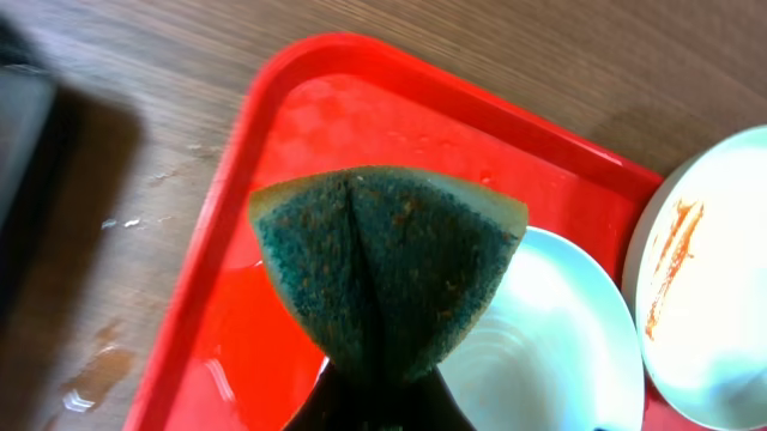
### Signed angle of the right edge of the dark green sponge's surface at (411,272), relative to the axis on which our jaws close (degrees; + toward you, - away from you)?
9

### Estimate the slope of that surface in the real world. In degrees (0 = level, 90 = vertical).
25 degrees

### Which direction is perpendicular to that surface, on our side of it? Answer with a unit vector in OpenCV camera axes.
x=-0.15, y=-0.14, z=-0.98

